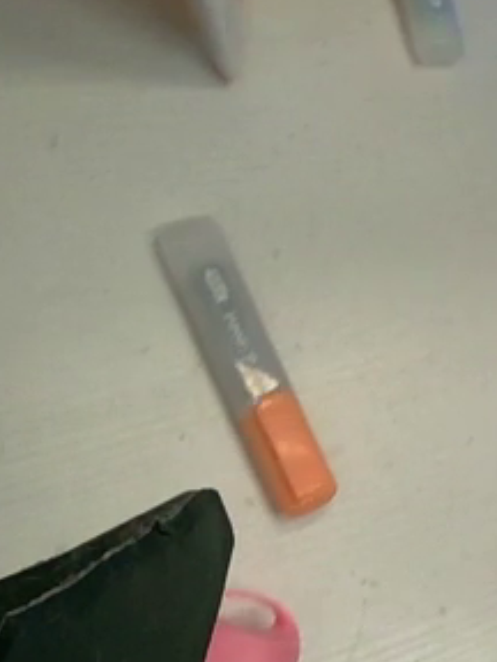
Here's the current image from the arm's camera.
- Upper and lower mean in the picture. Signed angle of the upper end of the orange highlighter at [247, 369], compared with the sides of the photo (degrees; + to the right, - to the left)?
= -25
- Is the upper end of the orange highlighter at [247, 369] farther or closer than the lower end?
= Farther
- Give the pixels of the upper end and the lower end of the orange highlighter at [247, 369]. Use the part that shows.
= [179, 221] and [312, 510]
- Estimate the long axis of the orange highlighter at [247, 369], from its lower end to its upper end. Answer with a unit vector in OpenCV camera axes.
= (-0.39, -0.89, 0.23)
